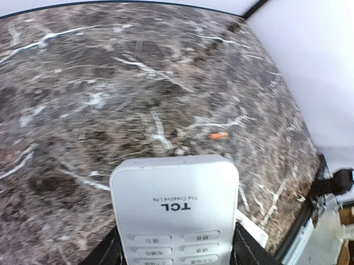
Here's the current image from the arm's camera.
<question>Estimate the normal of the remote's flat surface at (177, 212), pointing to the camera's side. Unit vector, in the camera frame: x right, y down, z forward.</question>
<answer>[0.07, 0.06, -1.00]</answer>
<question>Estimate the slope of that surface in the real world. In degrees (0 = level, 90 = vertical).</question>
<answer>34°</answer>
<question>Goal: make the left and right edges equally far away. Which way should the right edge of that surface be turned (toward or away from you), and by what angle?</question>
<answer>Turn it toward me by 5°</answer>
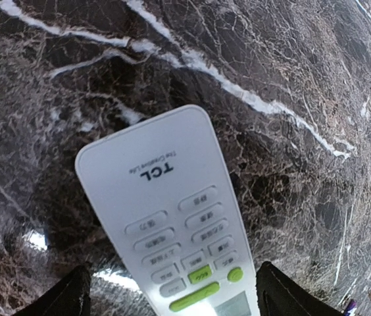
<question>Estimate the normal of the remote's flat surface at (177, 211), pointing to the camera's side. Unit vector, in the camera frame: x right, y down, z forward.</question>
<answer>[0.33, 0.09, -0.94]</answer>
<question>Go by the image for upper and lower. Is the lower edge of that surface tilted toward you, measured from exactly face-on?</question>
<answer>No</answer>
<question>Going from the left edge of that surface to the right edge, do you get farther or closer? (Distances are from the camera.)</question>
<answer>Farther</answer>
